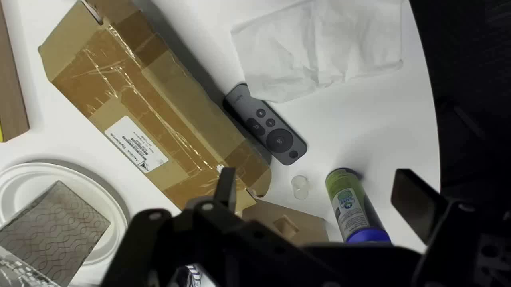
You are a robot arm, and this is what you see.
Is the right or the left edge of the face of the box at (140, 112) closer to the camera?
The right edge.
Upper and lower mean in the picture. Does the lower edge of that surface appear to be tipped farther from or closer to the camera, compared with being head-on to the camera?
Farther from the camera.
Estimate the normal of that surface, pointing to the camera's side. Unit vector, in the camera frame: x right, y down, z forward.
x=-0.21, y=0.54, z=-0.82
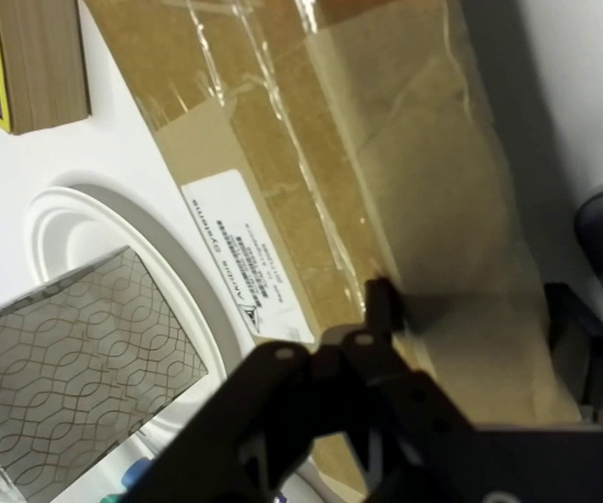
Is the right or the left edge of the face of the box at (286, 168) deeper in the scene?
The left edge.
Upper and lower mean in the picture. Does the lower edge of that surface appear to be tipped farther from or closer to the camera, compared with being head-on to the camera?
Farther from the camera.
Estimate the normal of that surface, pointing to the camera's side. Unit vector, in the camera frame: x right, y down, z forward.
x=-0.68, y=0.41, z=-0.60
